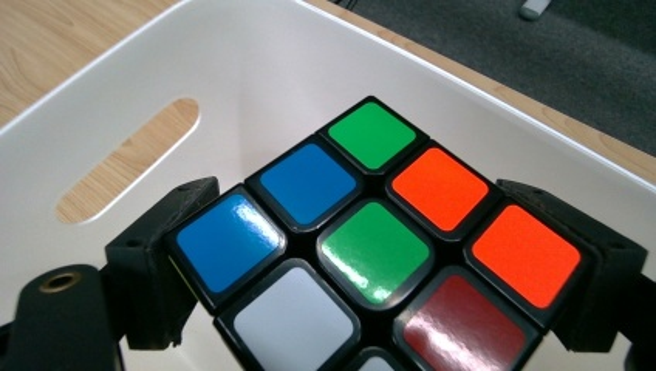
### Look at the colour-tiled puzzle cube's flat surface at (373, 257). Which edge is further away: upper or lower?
Upper

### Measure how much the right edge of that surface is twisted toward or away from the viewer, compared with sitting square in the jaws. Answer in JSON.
{"direction": "toward", "degrees": 1}

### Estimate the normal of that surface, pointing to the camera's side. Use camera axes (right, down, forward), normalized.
[-0.01, -0.48, -0.88]

